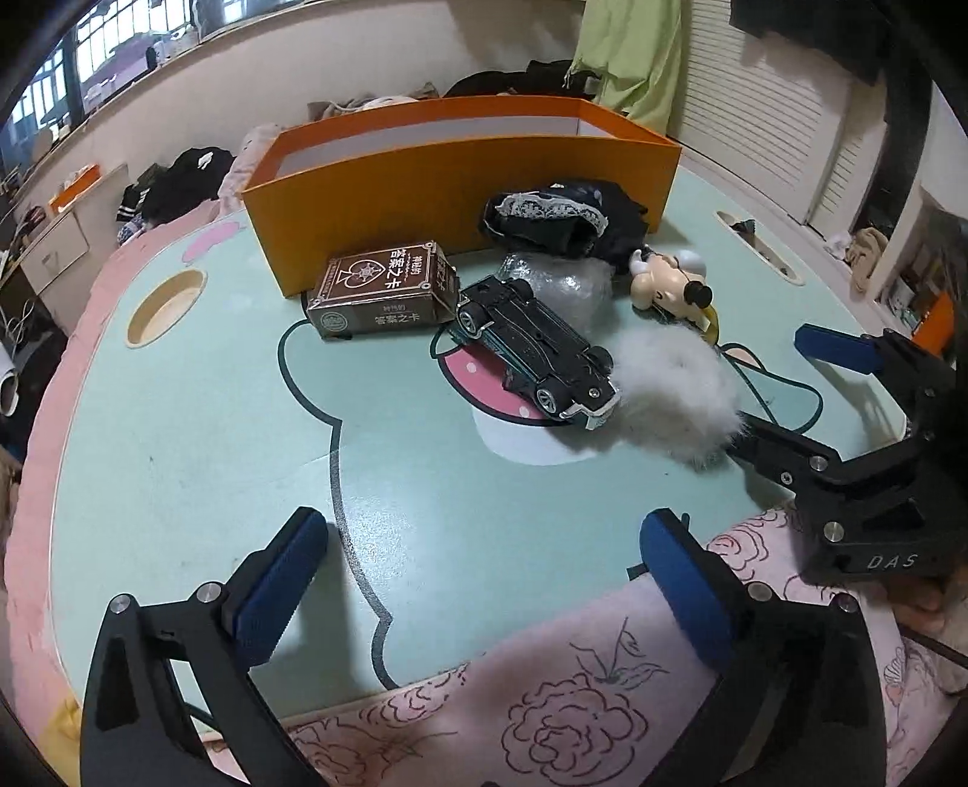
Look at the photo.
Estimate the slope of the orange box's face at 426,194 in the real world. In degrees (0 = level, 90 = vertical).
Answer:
84 deg
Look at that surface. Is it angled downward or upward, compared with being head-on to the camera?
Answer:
Down
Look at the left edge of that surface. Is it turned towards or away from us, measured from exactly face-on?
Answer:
Towards
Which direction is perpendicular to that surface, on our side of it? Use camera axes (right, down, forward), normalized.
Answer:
(0.31, 0.82, -0.47)
